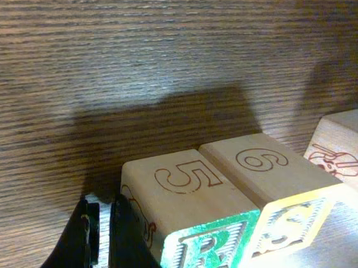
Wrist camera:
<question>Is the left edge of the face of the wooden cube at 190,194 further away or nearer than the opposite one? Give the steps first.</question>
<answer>Normal (right, down, forward): (0.15, -0.83, -0.54)
Result: Nearer.</answer>
